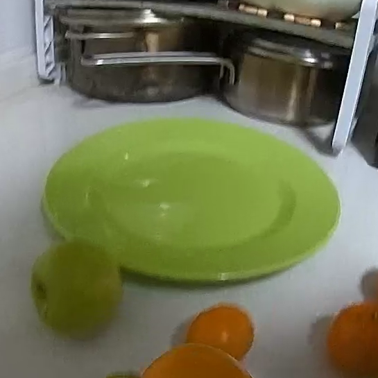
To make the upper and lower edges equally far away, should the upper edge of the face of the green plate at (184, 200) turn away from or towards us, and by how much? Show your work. Normal (right, down, forward): x=0.07, y=-0.85, z=-0.53
Result: Turn it 57 degrees towards us.
